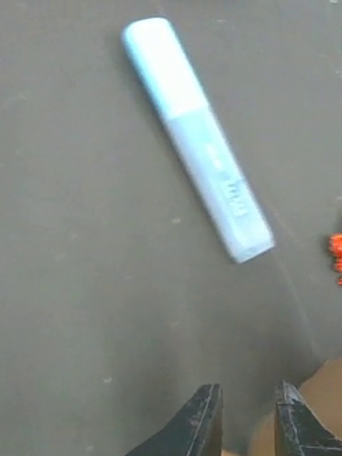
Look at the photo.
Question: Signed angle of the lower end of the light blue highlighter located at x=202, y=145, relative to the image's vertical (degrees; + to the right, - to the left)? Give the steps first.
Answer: Ends: lower x=257, y=255; upper x=138, y=19
Result: 27

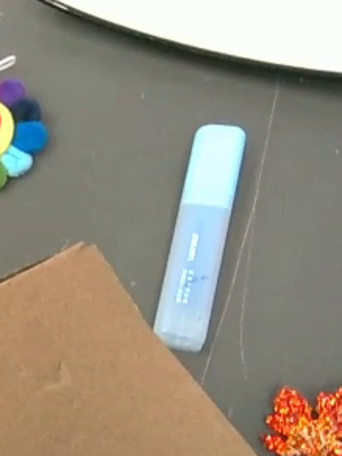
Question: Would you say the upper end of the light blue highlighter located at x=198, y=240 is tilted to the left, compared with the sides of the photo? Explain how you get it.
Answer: Ends: upper x=222, y=124; lower x=175, y=349
Result: No.

